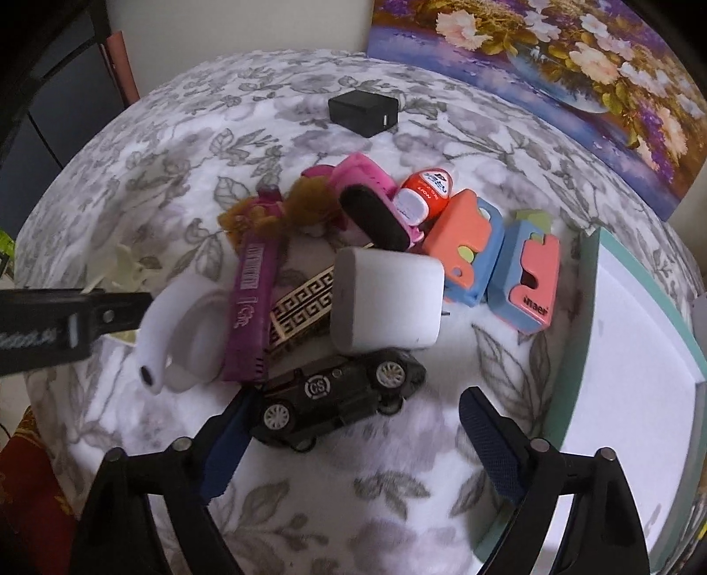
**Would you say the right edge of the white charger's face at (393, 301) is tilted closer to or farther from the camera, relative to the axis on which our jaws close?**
Farther.

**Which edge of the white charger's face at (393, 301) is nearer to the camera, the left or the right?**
Left.

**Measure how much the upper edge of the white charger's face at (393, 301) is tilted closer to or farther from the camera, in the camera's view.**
Closer by 4°.

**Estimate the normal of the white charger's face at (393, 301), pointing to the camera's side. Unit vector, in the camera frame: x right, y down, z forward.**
[0.35, 0.01, -0.94]

